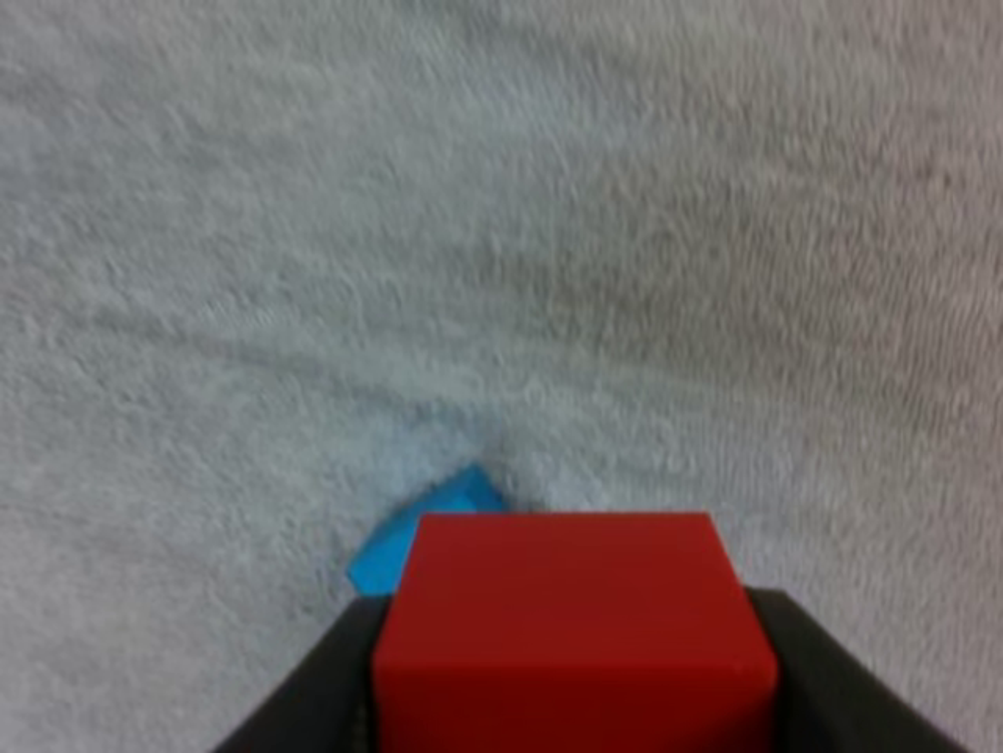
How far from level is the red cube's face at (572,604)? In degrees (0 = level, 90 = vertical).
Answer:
84°.
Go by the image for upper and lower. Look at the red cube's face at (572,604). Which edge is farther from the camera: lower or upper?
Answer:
Upper.
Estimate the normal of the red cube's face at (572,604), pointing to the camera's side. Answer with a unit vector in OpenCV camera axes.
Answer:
[0.02, -0.96, -0.27]
